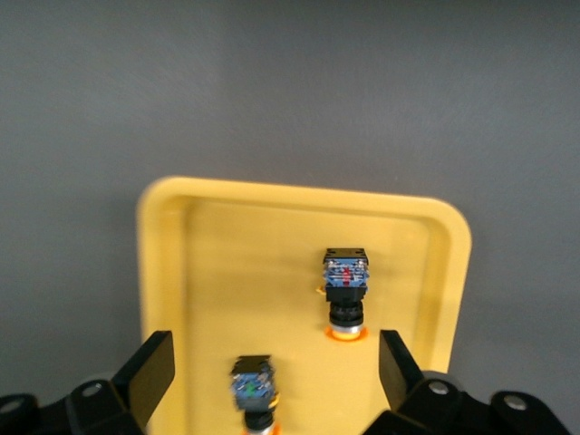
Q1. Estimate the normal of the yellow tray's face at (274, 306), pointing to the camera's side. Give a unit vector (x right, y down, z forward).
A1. [-0.12, 0.22, -0.97]

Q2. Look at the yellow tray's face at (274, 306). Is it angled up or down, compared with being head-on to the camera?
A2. Down.

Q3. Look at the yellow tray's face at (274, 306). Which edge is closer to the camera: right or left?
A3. Right.

